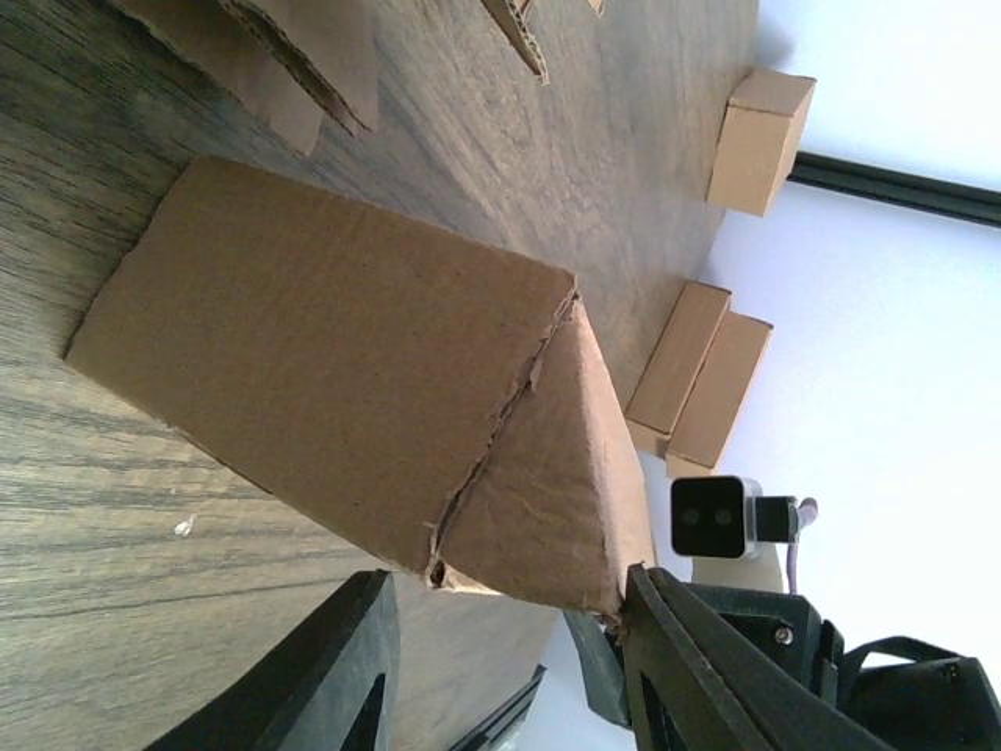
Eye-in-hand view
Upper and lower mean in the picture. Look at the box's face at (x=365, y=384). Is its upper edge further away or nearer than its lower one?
Further away.
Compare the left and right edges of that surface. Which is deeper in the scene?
The left edge.
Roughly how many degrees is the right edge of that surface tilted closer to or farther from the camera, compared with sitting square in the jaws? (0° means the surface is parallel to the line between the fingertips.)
Closer to the camera by 10°.
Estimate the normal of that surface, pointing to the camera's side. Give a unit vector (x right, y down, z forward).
x=-0.19, y=-0.28, z=-0.94
